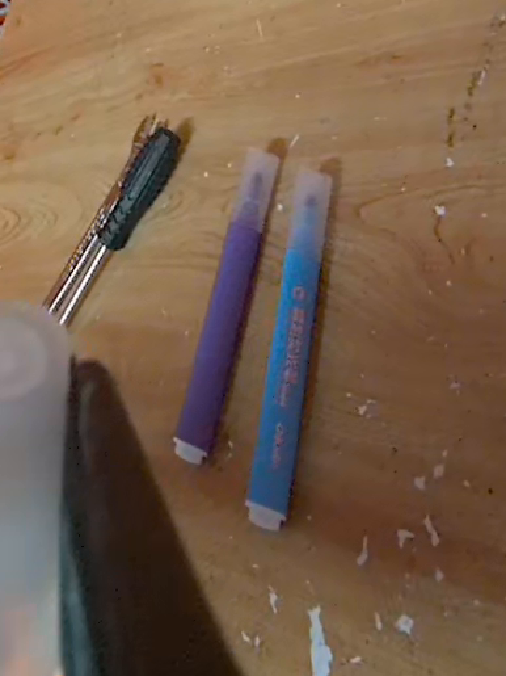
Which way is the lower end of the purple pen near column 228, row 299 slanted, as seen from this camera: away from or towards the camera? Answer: Towards.
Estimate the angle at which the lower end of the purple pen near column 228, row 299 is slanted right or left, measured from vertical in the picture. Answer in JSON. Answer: {"direction": "left", "degrees": 13}
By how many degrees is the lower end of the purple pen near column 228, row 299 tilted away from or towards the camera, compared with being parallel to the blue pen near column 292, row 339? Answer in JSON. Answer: {"direction": "away", "degrees": 4}
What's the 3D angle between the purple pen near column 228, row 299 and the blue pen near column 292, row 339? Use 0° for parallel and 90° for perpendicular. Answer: 5°.
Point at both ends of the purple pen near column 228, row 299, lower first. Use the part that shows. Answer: column 189, row 462 and column 264, row 151
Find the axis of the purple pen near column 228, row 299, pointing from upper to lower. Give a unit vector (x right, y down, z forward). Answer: [-0.29, 0.95, -0.12]
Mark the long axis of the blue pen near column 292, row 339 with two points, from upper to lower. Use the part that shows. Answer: column 316, row 171 and column 265, row 529
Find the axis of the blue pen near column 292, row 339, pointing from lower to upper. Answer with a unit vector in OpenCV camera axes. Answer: [0.23, -0.96, 0.19]
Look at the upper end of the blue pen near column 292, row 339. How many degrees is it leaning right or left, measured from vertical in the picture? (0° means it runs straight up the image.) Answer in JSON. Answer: {"direction": "right", "degrees": 8}
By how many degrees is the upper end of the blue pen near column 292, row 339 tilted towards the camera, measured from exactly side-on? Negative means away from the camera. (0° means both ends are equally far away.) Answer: -12
